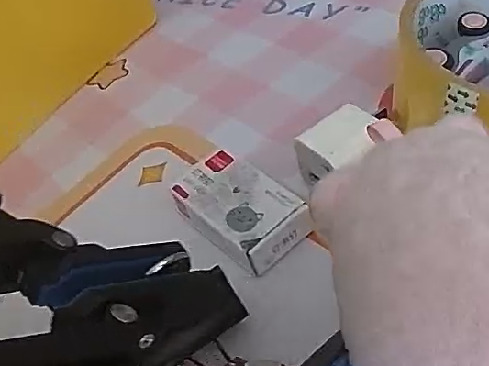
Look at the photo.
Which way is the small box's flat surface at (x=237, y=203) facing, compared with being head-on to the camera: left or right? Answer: Left.
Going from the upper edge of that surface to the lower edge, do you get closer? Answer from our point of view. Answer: Yes.
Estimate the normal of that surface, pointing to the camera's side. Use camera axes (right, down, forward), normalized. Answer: (-0.30, -0.66, -0.69)
